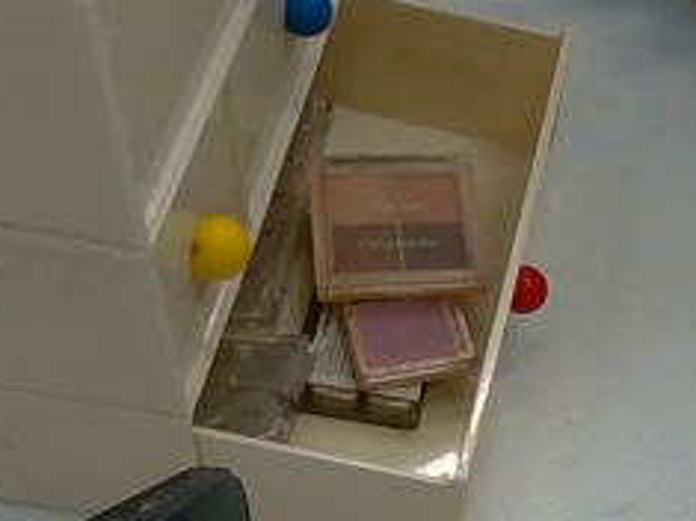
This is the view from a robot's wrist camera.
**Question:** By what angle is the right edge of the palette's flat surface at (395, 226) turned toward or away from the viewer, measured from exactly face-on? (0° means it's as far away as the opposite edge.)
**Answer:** 3 deg away

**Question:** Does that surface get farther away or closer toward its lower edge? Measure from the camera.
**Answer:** Closer

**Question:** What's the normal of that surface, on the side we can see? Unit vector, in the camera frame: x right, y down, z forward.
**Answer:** [0.01, -0.62, -0.78]

